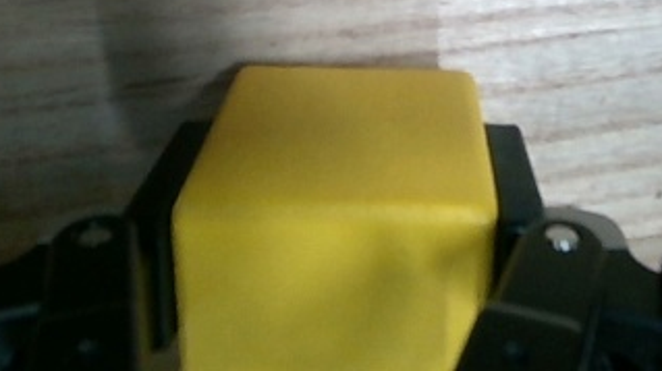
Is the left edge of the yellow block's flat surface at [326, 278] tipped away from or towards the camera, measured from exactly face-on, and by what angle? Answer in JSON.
{"direction": "away", "degrees": 3}

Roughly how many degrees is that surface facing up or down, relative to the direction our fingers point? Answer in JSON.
{"direction": "down", "degrees": 8}

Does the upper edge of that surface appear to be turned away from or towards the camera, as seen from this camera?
towards

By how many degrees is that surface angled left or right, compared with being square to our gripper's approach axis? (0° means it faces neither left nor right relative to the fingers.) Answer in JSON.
{"direction": "right", "degrees": 2}

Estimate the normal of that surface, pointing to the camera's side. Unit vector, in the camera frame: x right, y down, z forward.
x=-0.04, y=0.59, z=-0.81

